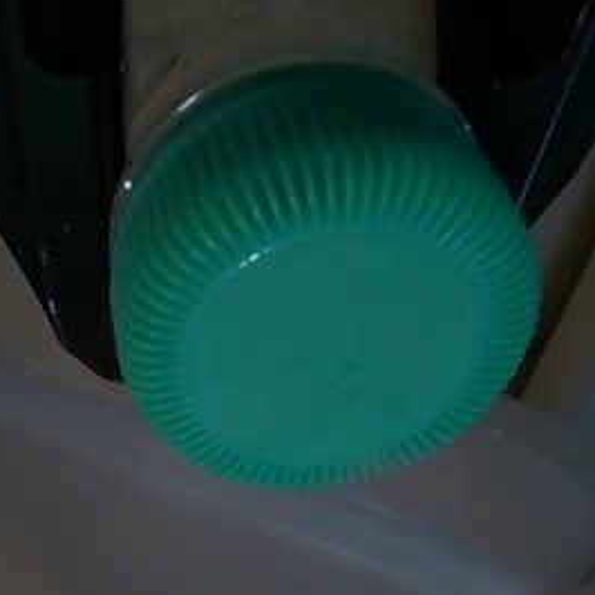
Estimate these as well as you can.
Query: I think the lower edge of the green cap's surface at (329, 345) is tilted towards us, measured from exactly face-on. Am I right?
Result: No
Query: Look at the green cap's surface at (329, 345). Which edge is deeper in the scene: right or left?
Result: Right
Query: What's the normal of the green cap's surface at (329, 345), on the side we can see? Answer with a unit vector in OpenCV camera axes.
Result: [0.19, 0.53, -0.83]
